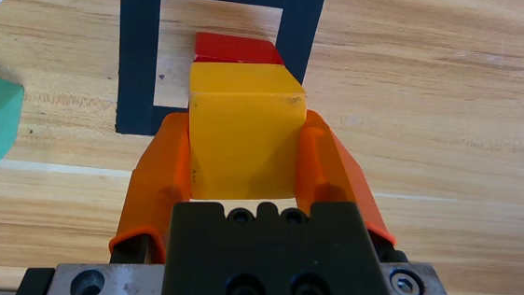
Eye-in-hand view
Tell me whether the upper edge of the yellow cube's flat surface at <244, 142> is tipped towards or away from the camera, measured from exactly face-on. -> towards the camera
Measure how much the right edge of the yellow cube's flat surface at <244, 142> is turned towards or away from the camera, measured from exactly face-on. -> 6° away from the camera
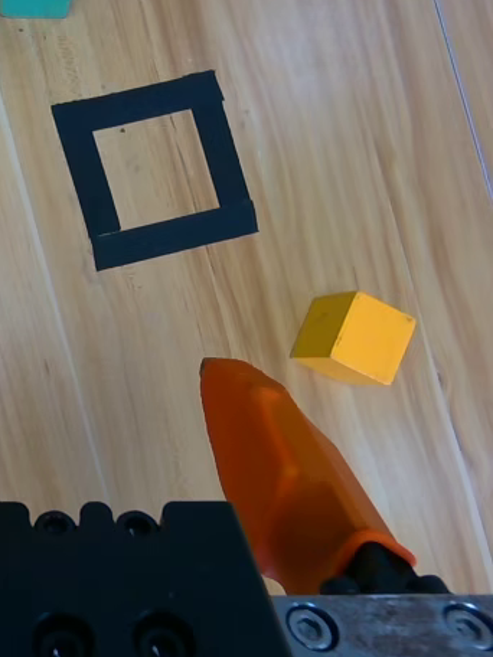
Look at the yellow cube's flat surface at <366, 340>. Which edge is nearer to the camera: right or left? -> the left edge
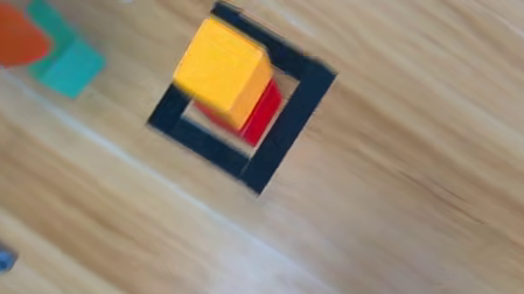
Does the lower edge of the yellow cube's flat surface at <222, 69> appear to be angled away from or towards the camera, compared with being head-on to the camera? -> towards the camera
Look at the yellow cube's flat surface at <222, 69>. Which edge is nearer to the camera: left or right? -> the right edge
